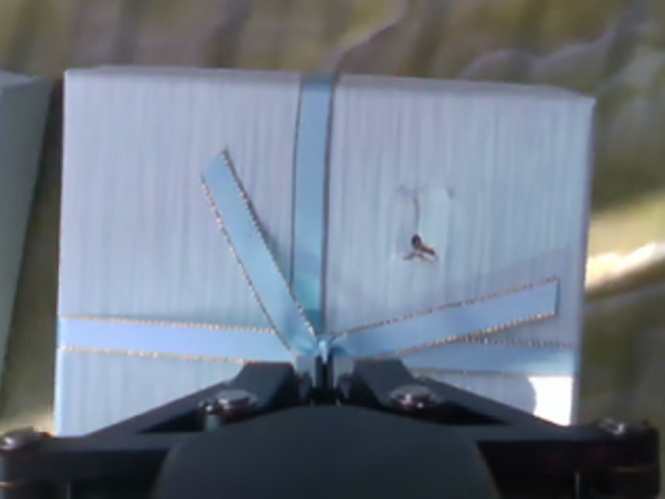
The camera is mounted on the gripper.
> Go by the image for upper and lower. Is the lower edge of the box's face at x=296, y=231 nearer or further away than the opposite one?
Further away
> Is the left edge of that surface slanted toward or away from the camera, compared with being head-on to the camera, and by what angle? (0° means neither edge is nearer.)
Away by 3 degrees
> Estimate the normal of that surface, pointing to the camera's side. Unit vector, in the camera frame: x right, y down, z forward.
x=-0.01, y=0.19, z=-0.98
